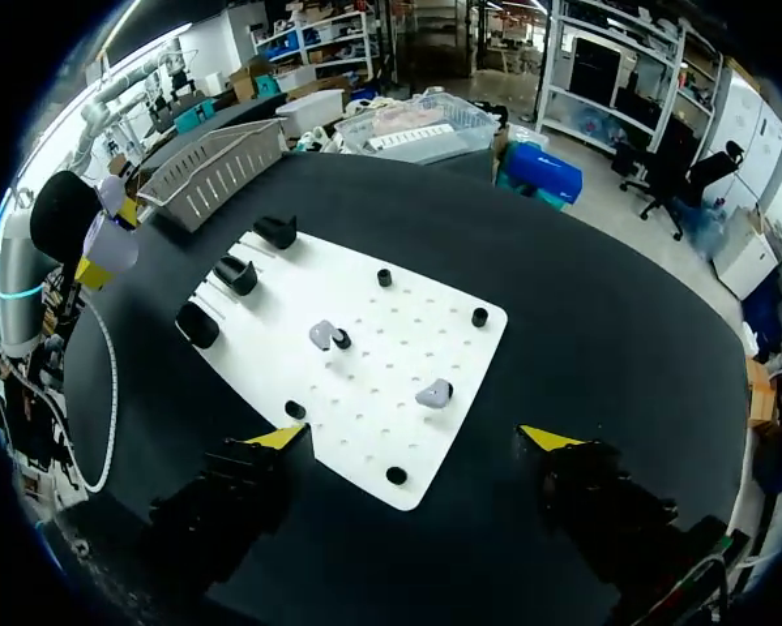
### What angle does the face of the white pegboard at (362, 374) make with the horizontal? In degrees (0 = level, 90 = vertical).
0 deg

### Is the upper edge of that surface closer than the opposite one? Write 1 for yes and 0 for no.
0

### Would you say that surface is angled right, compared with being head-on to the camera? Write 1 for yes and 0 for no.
0

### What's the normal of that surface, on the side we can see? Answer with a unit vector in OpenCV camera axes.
x=-0.12, y=-0.52, z=-0.85

